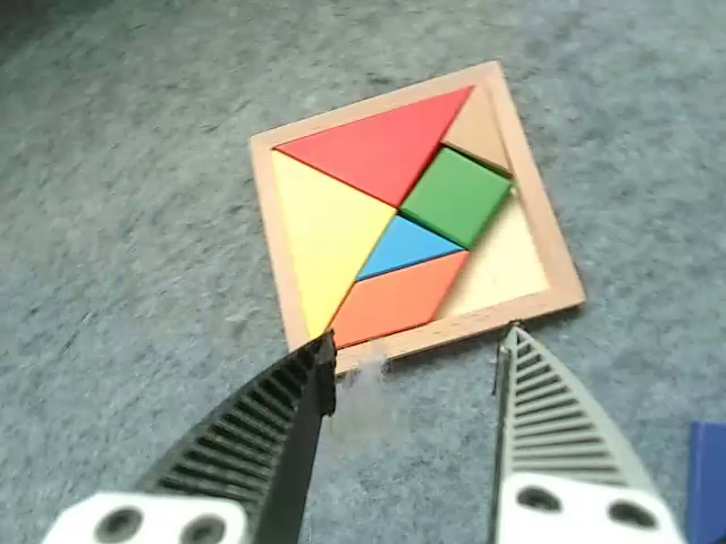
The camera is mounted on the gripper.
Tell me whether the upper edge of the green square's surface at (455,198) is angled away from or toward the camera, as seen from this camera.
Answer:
away
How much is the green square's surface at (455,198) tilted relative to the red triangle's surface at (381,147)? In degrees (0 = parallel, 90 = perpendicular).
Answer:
1 degree
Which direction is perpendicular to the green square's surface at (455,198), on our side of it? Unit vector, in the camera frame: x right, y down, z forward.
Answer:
x=-0.15, y=-0.27, z=-0.95
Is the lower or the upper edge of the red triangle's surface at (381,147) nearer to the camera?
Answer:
lower
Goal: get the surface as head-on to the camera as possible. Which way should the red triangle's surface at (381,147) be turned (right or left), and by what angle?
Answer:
turn it right by 8 degrees
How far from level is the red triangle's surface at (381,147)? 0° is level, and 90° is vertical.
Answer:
1 degree
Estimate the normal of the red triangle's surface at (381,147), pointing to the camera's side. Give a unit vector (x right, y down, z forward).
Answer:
x=-0.15, y=-0.29, z=-0.95
